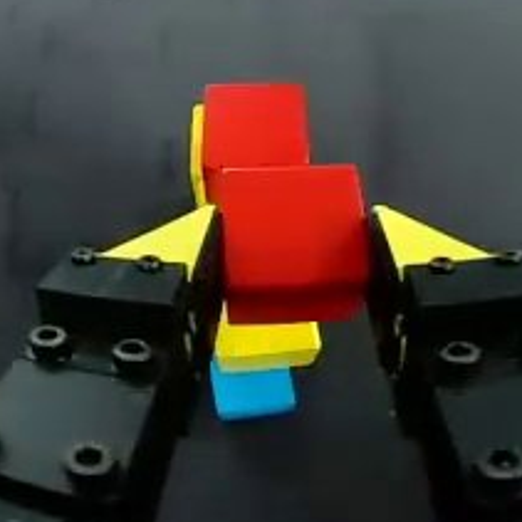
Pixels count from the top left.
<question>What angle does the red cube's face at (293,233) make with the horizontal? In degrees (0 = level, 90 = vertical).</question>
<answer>4°</answer>
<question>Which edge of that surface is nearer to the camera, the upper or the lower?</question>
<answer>lower</answer>
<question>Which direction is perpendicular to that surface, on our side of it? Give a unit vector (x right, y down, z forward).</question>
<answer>[-0.01, -0.31, -0.95]</answer>
